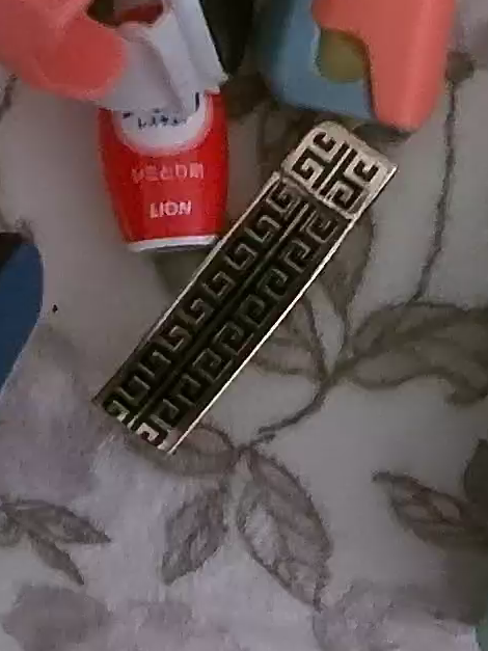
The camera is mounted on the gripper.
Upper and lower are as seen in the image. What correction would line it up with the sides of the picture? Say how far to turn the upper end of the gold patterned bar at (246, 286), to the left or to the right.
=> Turn it to the left by 37°
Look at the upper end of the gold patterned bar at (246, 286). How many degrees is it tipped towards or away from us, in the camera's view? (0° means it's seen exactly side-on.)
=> Towards us by 6°
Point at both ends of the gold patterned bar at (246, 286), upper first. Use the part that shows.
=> (354, 134) and (133, 433)
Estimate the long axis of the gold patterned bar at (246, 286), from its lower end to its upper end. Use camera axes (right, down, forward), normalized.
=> (0.58, -0.80, -0.14)
